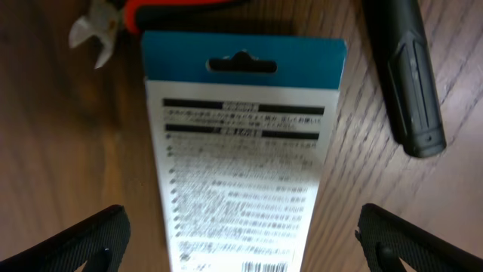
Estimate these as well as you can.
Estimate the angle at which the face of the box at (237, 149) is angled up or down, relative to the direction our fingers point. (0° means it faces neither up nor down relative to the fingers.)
2° down

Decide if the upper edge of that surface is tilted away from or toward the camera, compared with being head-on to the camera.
Toward the camera

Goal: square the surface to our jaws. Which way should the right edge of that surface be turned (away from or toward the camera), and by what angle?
Turn it 4° away from the camera

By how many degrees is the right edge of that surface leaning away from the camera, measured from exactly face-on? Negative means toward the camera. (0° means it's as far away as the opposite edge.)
-5

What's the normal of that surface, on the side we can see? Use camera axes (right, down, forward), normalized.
(-0.07, 0.44, -0.89)

